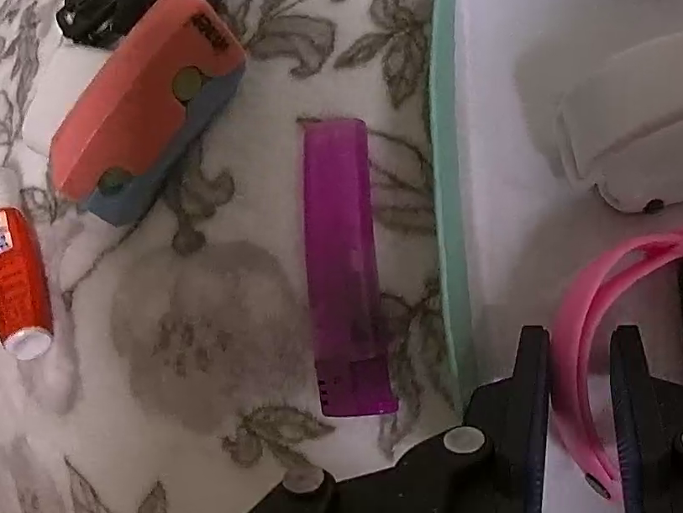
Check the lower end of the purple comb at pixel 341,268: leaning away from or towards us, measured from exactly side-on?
towards

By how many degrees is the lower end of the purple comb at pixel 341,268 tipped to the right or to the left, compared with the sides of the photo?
right by 4 deg

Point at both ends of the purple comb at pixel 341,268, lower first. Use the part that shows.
357,418 and 338,118

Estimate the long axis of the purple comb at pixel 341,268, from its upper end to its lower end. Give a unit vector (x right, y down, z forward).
(0.05, 0.97, -0.22)

